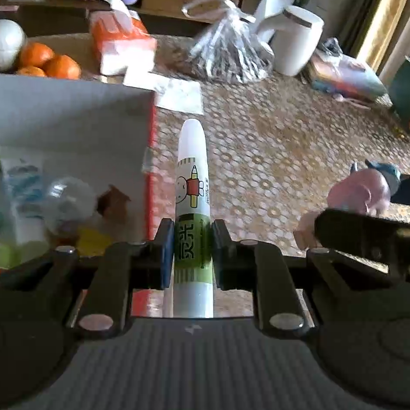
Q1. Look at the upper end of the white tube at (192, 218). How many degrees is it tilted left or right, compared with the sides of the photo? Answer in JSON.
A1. {"direction": "left", "degrees": 1}

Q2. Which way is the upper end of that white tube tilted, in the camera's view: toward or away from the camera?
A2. Away

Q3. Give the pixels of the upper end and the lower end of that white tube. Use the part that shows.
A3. (191, 119) and (194, 317)

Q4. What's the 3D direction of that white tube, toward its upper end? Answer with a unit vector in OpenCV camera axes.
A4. (-0.04, -0.84, 0.54)

